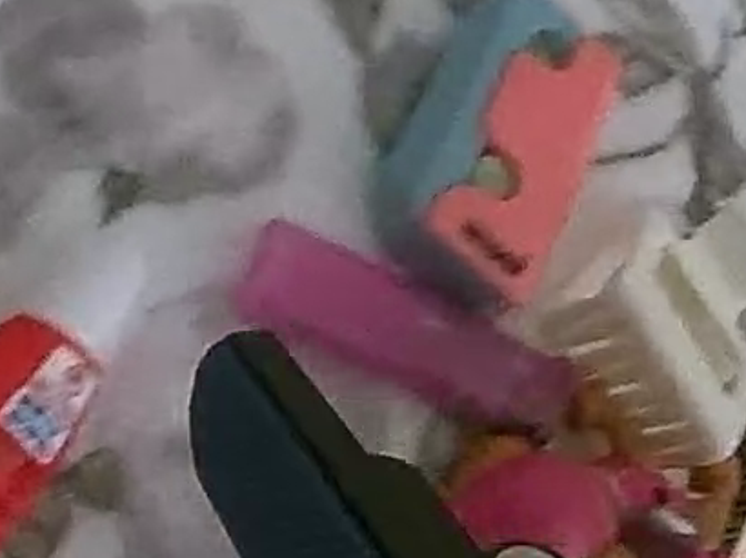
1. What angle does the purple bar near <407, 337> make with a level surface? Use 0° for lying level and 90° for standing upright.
2°
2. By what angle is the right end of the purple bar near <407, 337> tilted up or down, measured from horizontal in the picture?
Down by 26°
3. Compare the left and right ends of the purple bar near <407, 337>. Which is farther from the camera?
The right end
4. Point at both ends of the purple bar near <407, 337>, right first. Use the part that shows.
<564, 413> and <247, 259>
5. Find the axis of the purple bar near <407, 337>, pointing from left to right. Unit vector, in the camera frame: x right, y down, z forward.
x=0.84, y=0.41, z=0.36
